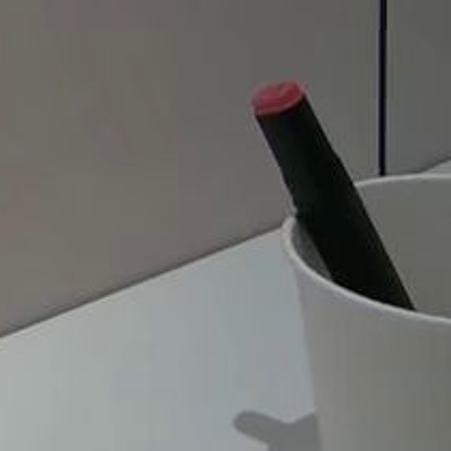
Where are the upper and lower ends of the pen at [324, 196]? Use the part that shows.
[268, 86] and [385, 316]
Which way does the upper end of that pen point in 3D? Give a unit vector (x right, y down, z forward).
(-0.37, -0.82, -0.43)
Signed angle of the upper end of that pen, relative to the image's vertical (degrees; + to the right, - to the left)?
-27
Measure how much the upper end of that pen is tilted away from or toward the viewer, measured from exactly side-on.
26 degrees toward the viewer
